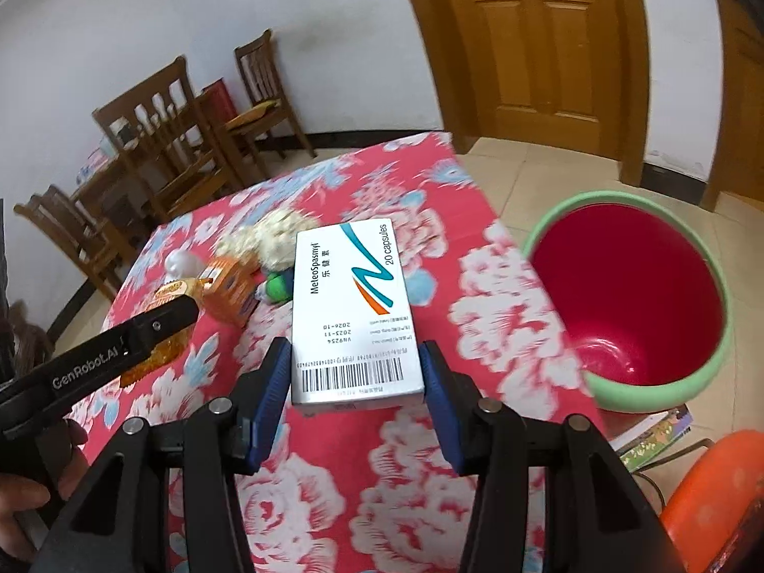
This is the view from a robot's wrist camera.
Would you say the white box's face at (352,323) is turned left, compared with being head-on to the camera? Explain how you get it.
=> Normal (right, down, forward): x=-0.07, y=-0.56, z=-0.83
Result: yep
